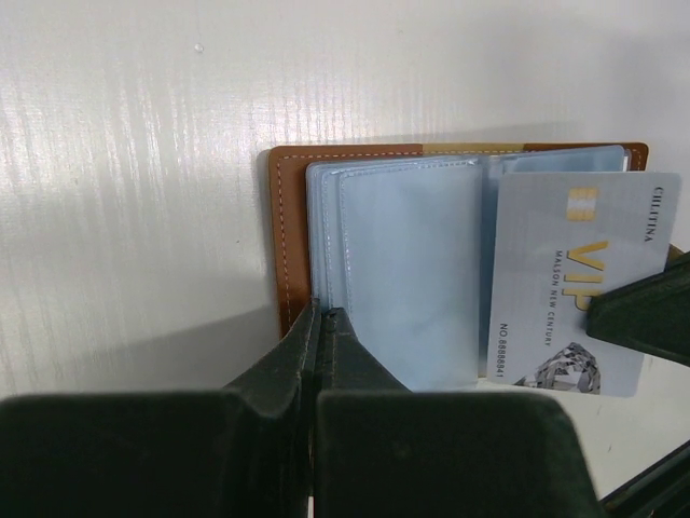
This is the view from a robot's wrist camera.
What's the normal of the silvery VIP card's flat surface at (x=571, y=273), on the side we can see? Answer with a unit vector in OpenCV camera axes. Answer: (-0.37, 0.30, -0.88)
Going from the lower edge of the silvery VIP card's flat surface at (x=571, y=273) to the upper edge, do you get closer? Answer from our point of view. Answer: yes
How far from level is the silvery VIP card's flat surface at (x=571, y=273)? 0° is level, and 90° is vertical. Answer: 52°
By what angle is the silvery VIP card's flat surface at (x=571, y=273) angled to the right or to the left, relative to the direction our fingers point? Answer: to the left by 24°
